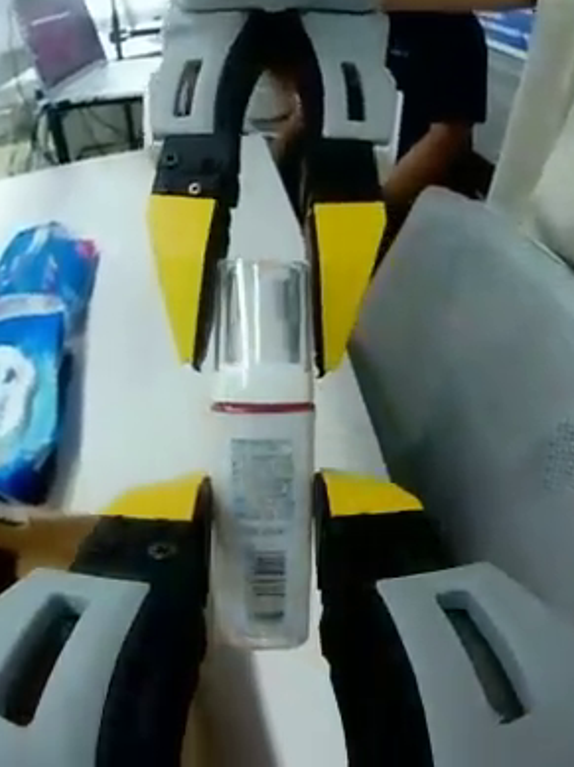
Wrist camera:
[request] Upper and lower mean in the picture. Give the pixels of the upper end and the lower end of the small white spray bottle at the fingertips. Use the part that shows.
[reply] (266, 261) and (262, 647)
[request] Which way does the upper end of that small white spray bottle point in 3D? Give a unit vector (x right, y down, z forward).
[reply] (0.01, -1.00, -0.03)
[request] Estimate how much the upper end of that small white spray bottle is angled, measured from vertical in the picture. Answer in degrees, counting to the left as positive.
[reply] -1
